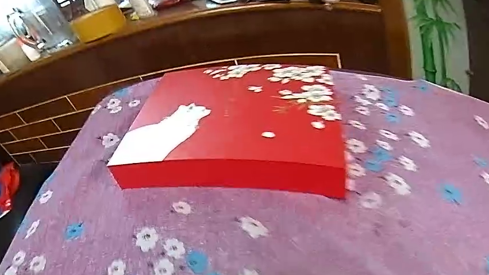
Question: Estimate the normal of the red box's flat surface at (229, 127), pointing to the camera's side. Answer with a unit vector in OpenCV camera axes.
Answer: (-0.16, -0.82, -0.54)

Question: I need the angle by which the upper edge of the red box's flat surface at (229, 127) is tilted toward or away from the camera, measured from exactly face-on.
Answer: 58° away

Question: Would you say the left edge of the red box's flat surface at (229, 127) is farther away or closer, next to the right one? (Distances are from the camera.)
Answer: farther away

